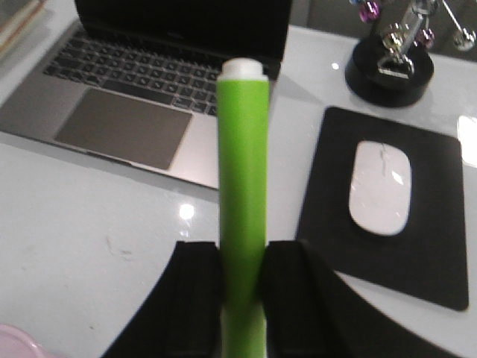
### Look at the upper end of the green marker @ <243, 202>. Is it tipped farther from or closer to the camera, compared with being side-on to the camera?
Closer to the camera

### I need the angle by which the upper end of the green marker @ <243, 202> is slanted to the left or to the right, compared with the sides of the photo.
0 degrees

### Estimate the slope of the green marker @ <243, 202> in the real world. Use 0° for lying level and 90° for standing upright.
46 degrees

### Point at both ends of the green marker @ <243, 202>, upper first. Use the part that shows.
<242, 58> and <244, 357>

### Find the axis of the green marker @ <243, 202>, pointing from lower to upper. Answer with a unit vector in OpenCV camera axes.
x=-0.01, y=-0.97, z=-0.26

